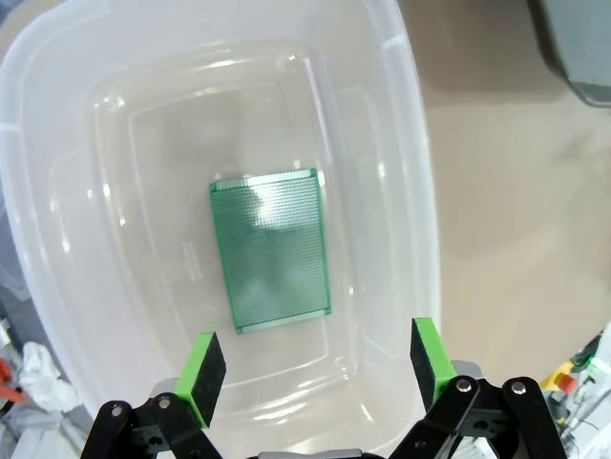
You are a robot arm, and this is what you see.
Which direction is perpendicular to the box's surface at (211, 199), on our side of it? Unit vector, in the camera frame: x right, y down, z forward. x=0.24, y=0.18, z=-0.95
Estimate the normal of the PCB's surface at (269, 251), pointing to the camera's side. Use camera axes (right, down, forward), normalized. x=0.25, y=0.18, z=-0.95
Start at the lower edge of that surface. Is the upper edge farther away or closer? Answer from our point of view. closer
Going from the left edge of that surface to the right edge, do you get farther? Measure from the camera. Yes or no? yes
